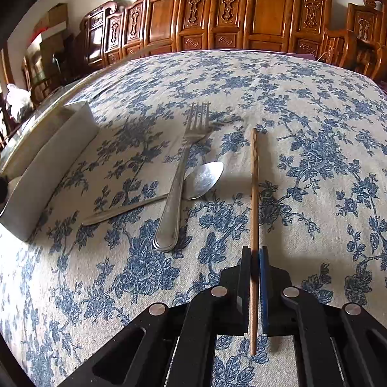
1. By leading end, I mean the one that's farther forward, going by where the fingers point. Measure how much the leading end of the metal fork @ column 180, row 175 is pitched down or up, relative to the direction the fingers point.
up by 40°
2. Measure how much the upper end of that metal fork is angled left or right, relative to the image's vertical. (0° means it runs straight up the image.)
right by 16°
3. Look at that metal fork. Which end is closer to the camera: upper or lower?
the lower end
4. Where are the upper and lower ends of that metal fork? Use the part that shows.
column 205, row 101 and column 163, row 251
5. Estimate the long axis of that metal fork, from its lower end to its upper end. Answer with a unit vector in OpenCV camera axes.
[0.15, -0.79, 0.60]
